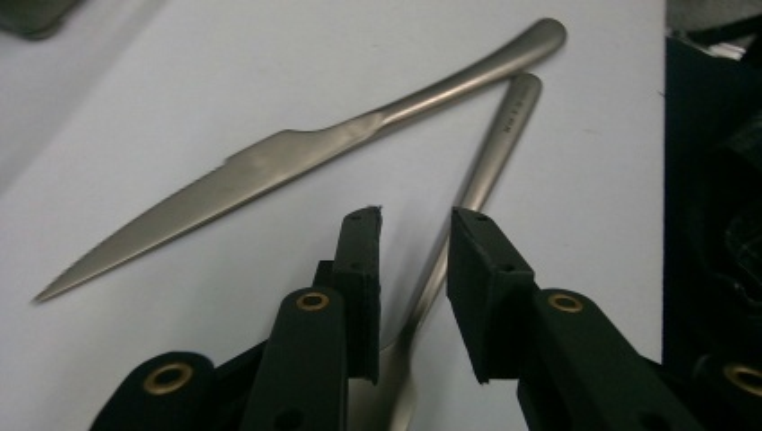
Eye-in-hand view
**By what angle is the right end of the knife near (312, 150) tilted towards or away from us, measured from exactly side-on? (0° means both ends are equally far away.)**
16° away

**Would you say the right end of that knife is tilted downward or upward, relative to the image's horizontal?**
Up

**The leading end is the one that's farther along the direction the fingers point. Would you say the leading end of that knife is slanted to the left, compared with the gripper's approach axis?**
Nope

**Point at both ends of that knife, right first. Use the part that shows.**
(566, 34) and (24, 285)

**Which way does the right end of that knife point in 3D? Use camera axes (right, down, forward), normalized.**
(0.85, -0.46, 0.25)

